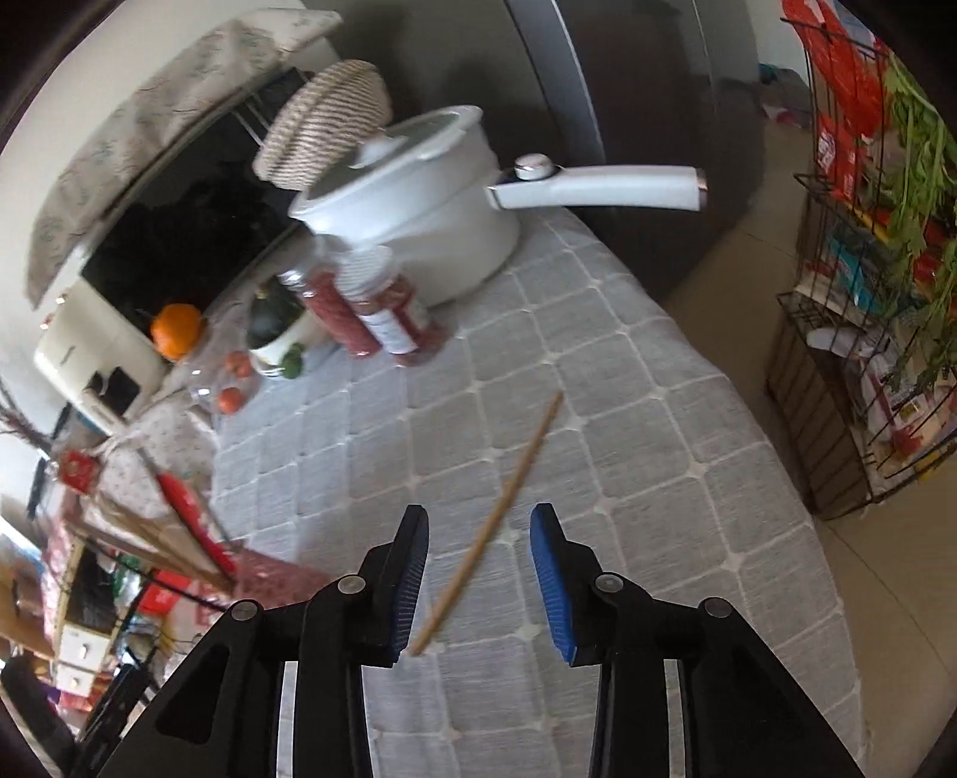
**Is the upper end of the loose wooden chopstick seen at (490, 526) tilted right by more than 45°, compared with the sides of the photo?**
Nope.

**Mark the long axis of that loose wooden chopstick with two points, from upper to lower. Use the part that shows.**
(561, 392) and (414, 656)

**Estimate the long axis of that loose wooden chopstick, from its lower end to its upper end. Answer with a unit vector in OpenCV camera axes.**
x=0.49, y=-0.80, z=0.34

